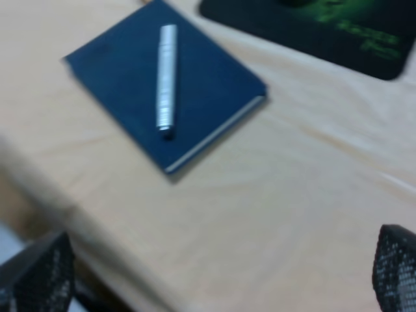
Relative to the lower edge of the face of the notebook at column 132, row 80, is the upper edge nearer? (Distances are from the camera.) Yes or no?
no
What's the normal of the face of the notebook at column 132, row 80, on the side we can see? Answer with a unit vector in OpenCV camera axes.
(-0.06, -0.46, -0.88)
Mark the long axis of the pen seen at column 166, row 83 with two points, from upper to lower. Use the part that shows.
column 168, row 24 and column 164, row 138
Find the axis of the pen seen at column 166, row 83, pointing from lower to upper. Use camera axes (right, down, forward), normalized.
(-0.02, -0.86, 0.50)
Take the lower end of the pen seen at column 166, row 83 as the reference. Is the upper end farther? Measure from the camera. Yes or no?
yes
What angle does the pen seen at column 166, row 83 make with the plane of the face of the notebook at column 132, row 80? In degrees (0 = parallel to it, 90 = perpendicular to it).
2 degrees
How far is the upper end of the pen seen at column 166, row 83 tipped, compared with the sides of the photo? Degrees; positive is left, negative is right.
-2
